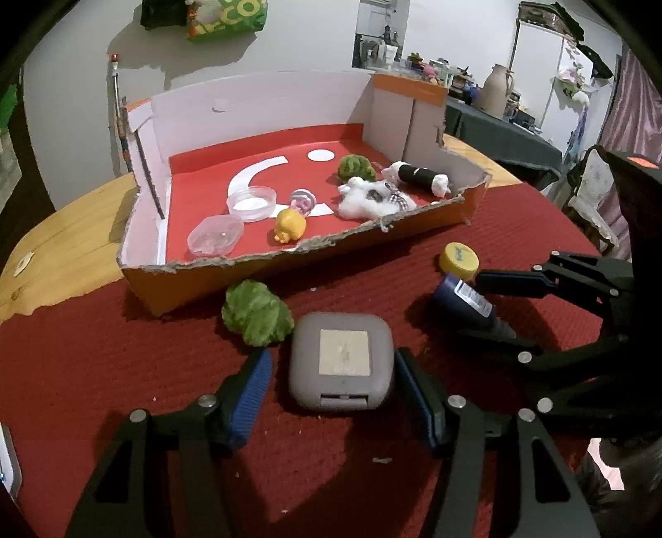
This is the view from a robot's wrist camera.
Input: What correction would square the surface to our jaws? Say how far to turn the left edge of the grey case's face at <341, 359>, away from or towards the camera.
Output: turn it away from the camera by 3°
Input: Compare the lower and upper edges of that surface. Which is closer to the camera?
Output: lower
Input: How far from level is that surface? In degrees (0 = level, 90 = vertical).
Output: 1°
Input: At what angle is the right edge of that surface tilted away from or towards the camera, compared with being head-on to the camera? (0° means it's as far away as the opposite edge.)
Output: away by 6°
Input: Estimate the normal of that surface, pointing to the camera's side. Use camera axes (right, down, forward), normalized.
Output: [0.07, -0.65, -0.76]
